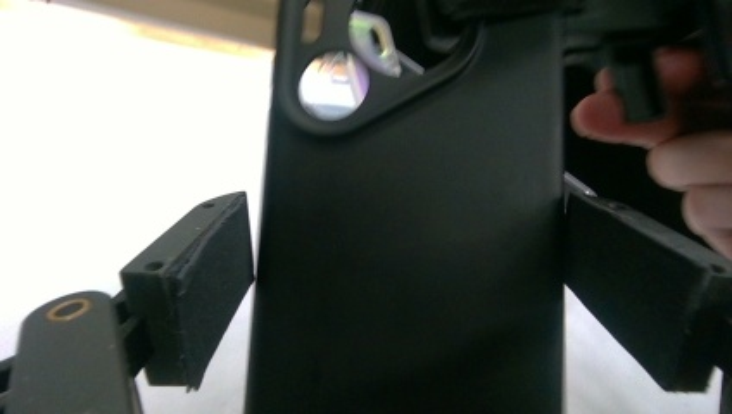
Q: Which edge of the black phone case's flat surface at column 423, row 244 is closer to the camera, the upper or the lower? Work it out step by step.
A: Normal (right, down, forward): [-0.01, -0.33, -0.95]
Result: the lower edge
